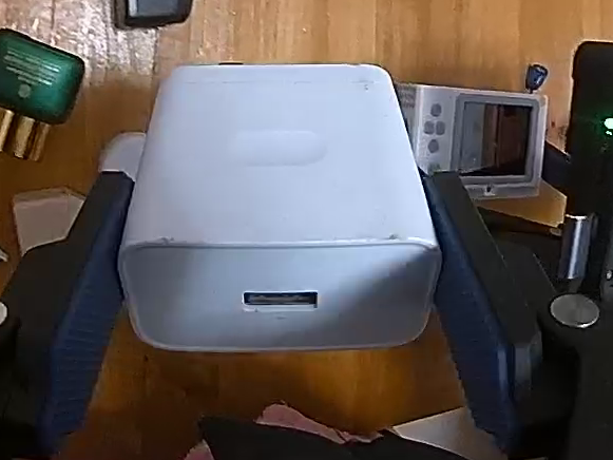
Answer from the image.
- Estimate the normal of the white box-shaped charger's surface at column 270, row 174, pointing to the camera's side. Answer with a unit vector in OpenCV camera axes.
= x=0.03, y=-0.63, z=-0.78
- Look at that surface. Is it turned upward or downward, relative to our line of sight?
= Upward
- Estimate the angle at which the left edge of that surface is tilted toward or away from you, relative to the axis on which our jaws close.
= 1° away from me
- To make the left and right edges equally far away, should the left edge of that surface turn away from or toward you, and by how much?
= 0°
